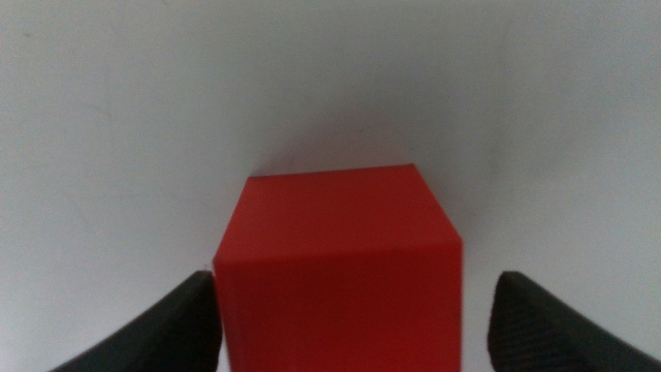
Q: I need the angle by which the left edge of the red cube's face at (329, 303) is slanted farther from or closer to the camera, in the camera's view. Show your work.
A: Normal (right, down, forward): x=0.09, y=0.31, z=-0.95
Result: closer by 6°
